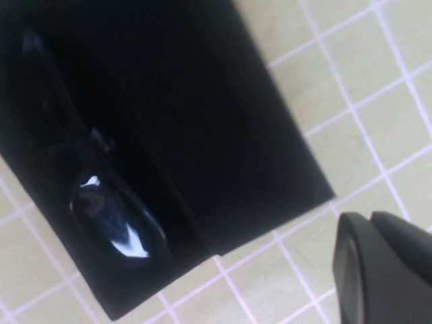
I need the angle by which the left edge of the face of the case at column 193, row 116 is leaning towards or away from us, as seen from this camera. 0 degrees
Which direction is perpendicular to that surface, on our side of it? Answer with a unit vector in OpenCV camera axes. [0.05, 0.18, -0.98]
